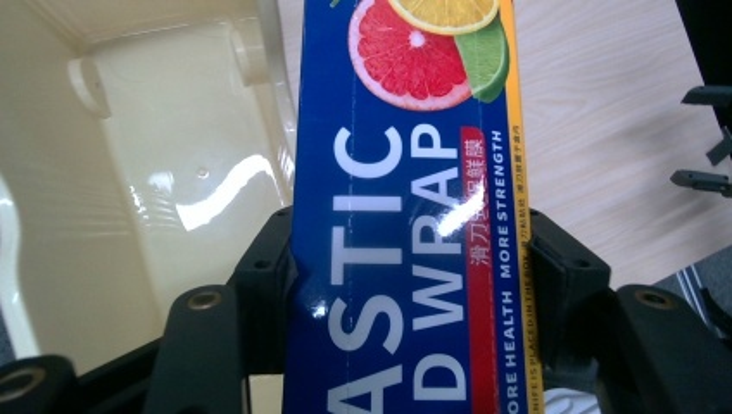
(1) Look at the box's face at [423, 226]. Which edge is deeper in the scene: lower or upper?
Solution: Upper.
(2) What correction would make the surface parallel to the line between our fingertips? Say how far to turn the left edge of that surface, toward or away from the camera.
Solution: Turn it 2° away from the camera.
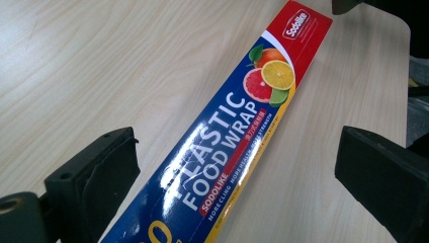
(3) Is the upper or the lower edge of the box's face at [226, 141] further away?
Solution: Upper.
